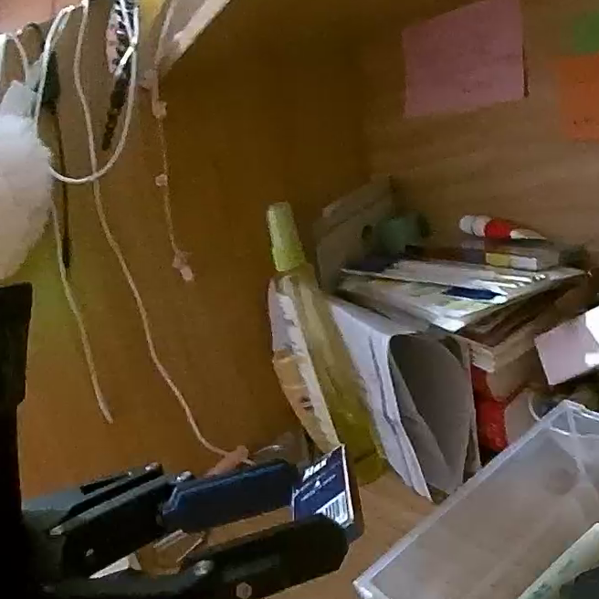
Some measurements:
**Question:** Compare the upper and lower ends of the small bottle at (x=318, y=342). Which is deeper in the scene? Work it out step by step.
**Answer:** Ends: lower (x=378, y=476); upper (x=273, y=203)
Axis, upper to lower (right, down, forward): (0.37, 0.91, 0.20)
Result: lower

